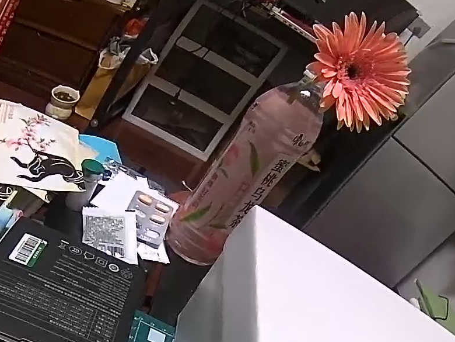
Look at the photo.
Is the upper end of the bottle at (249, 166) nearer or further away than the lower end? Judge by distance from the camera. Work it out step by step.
Ends: upper (322, 80); lower (181, 257)
Axis, lower to upper (right, down, forward): [0.56, -0.78, -0.30]
Result: nearer
